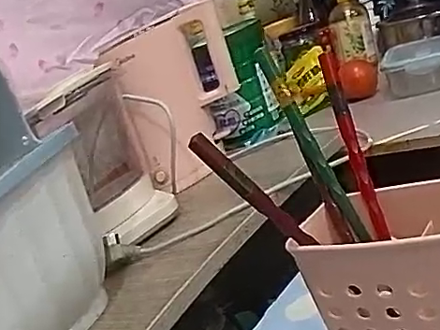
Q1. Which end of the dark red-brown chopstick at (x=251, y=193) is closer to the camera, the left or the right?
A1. left

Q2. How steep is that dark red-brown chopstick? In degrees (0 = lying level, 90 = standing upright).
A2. 66 degrees

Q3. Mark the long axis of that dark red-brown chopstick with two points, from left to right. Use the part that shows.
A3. (x=191, y=137) and (x=313, y=248)

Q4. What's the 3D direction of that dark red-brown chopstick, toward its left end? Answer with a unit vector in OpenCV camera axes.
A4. [-0.72, -0.63, -0.28]

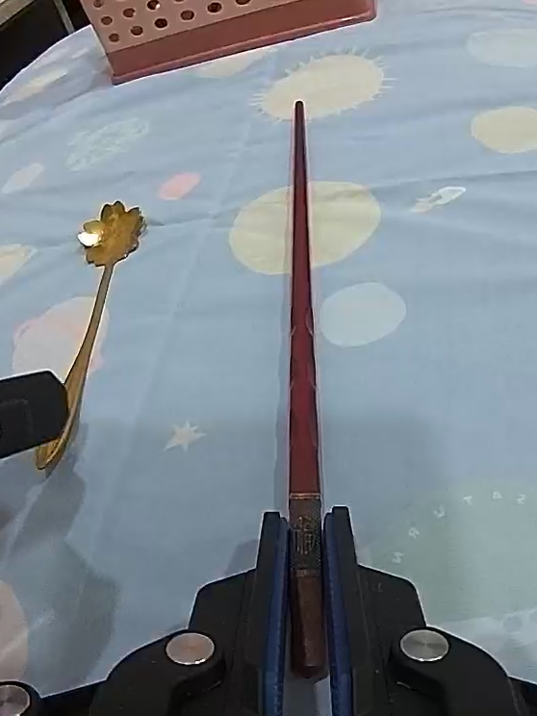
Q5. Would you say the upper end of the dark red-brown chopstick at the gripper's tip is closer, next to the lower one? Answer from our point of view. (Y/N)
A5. N

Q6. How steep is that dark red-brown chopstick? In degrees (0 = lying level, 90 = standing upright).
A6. 3 degrees

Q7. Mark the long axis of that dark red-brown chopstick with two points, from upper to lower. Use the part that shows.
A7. (x=299, y=101) and (x=307, y=678)

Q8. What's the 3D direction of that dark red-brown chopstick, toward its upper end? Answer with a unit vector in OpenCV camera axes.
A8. [0.03, -0.73, 0.68]

